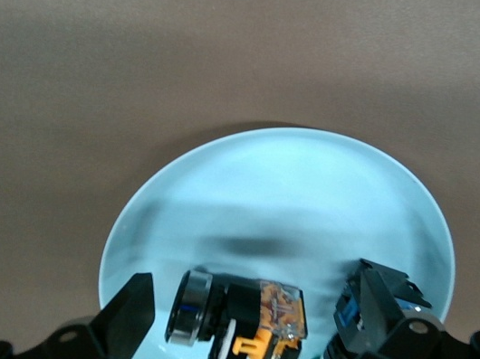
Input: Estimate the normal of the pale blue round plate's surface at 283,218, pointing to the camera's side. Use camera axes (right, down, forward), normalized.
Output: x=-0.04, y=0.38, z=-0.93
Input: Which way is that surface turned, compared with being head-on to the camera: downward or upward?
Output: Downward.
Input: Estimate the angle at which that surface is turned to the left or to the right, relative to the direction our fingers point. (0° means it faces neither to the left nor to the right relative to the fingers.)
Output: To the right by 4°.
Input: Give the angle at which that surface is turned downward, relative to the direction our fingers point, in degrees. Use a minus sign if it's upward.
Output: 12
